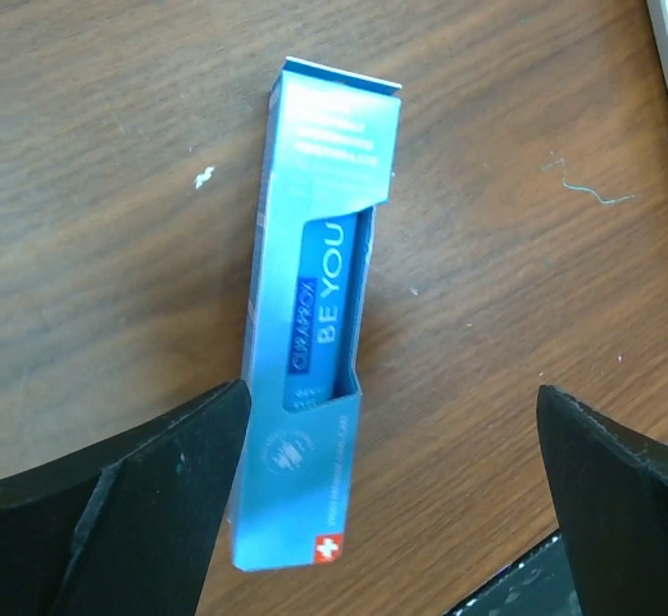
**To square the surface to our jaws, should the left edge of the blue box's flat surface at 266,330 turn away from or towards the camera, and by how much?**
Turn it 20 degrees away from the camera.

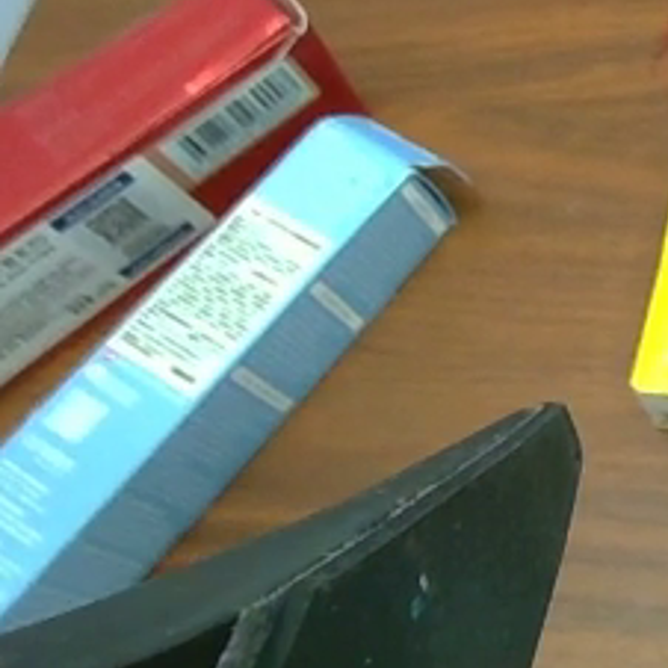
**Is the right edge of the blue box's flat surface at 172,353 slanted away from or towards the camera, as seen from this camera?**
Towards.

